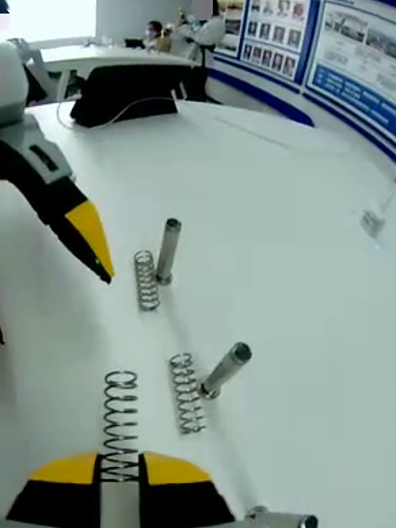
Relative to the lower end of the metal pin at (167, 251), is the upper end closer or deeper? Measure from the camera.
Closer.
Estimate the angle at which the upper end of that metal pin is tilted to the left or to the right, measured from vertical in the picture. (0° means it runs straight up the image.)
12° right.
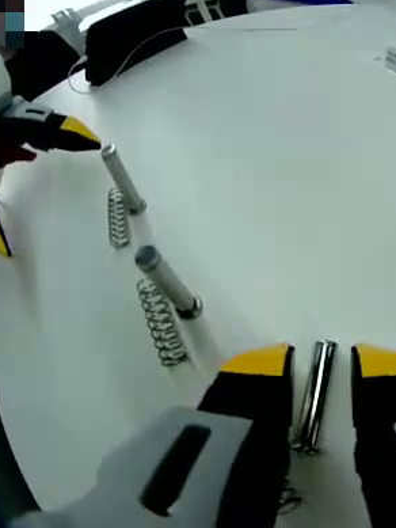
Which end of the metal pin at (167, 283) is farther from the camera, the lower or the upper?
Lower.
